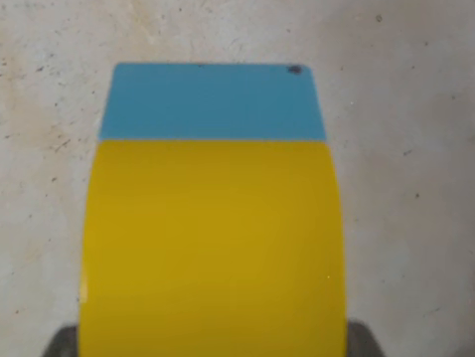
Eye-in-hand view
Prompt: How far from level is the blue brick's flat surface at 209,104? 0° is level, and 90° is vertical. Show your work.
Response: Normal (right, down, forward): (0.05, -0.73, -0.68)
Up: (0.29, 0.39, -0.87)
Result: 71°

